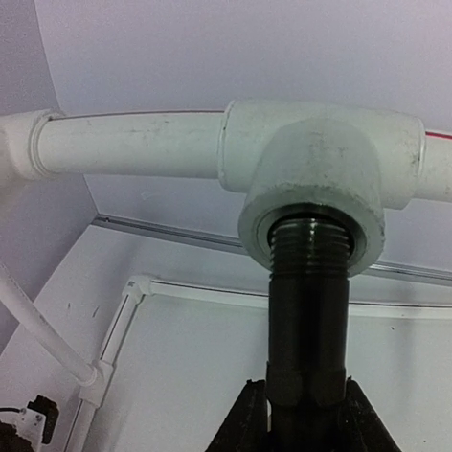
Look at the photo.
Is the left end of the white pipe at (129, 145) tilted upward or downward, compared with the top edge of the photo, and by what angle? 2° up
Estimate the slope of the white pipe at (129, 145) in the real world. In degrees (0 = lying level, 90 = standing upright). 1°
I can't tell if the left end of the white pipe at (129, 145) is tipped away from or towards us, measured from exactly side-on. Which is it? away
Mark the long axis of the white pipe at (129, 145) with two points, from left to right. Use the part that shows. (37, 144) and (220, 149)
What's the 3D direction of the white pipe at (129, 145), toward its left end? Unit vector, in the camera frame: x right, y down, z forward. (-0.95, -0.13, 0.29)
